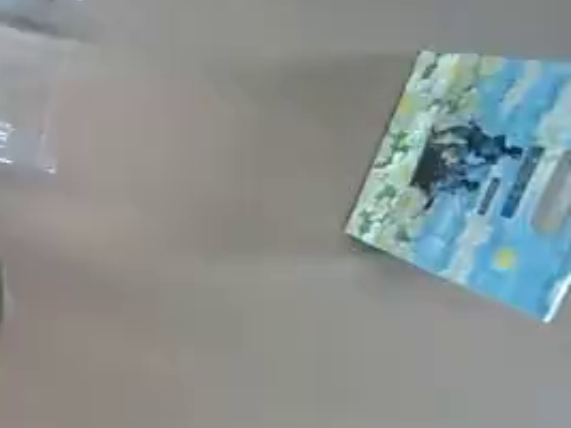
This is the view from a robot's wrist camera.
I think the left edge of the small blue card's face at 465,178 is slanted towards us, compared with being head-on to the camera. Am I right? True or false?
False
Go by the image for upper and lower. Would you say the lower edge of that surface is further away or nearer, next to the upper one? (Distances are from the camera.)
Nearer
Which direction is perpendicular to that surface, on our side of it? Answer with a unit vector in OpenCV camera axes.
x=-0.80, y=-0.23, z=-0.55
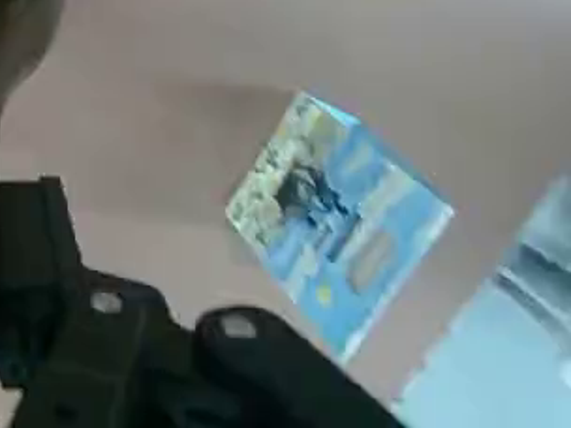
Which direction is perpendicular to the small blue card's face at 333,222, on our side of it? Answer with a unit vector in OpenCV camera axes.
x=-0.69, y=-0.25, z=-0.68
